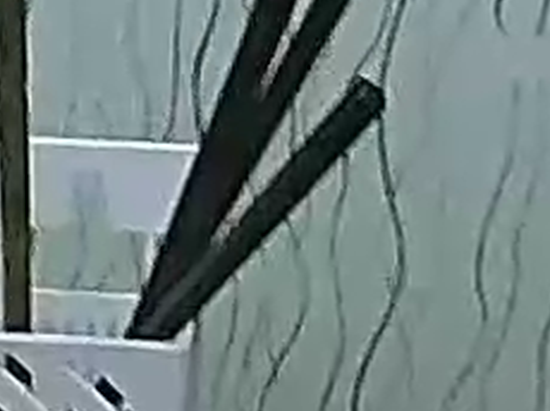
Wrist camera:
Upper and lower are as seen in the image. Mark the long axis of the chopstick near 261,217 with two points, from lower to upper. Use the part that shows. 139,346 and 381,86
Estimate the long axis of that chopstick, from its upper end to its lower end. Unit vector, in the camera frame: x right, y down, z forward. x=-0.52, y=0.55, z=0.65
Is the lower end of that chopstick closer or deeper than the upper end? deeper
